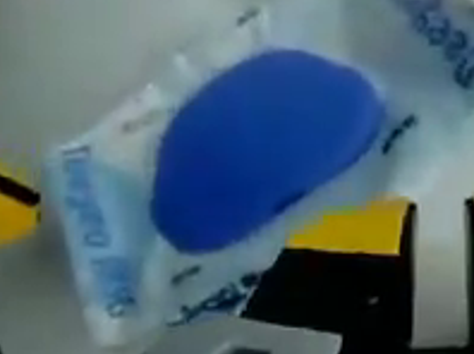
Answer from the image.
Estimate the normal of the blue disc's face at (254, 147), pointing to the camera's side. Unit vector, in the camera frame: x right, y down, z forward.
[-0.52, -0.30, -0.80]

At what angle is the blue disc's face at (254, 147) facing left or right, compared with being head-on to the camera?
Left by 31 deg.

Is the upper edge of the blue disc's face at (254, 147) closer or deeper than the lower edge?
Deeper.

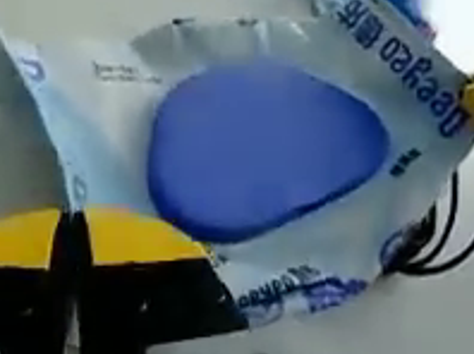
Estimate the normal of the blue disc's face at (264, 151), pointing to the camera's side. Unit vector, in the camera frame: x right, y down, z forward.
[0.41, -0.33, -0.85]

